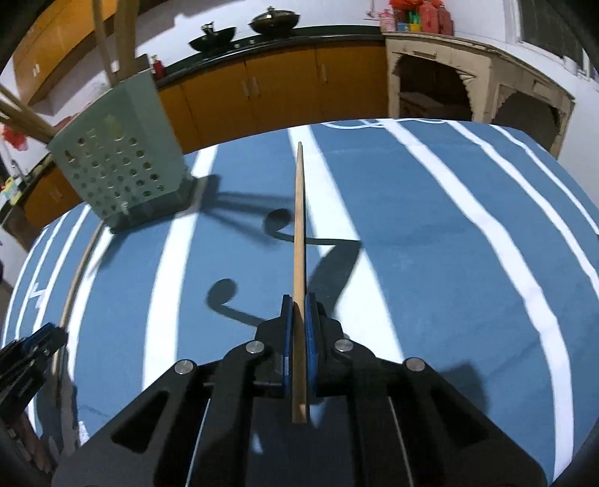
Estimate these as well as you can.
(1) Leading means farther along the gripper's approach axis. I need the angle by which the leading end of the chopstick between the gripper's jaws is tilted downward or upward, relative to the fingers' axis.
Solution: 33 degrees upward
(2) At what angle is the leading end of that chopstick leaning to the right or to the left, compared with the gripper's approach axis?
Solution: 0 degrees
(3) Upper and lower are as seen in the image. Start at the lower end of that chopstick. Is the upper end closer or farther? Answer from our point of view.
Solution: farther
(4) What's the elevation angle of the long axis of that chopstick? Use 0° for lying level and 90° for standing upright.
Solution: 3 degrees
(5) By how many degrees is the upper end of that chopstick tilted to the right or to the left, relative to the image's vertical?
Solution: 0 degrees
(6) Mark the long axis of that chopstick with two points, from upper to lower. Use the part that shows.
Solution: (299, 142) and (299, 423)
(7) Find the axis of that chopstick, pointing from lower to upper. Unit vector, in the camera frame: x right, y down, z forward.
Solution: [0.00, -0.74, 0.67]
